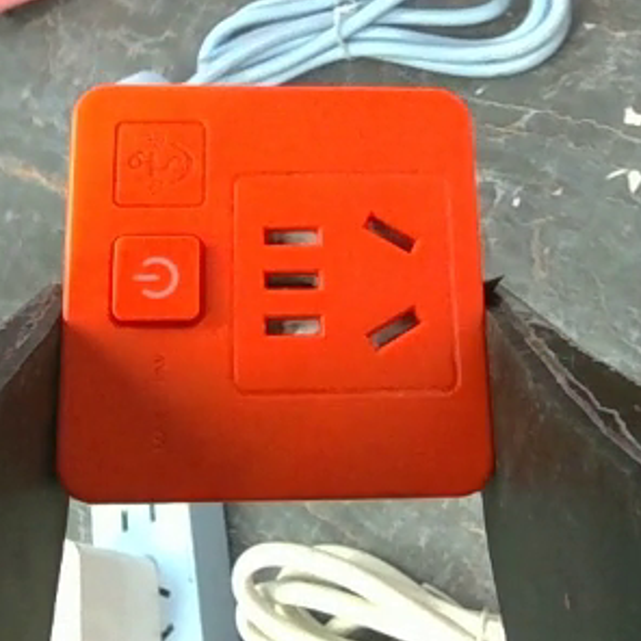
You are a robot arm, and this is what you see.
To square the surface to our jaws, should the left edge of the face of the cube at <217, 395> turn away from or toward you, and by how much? Turn it 5° away from me.
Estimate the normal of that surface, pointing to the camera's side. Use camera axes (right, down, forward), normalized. [0.12, -0.16, -0.98]
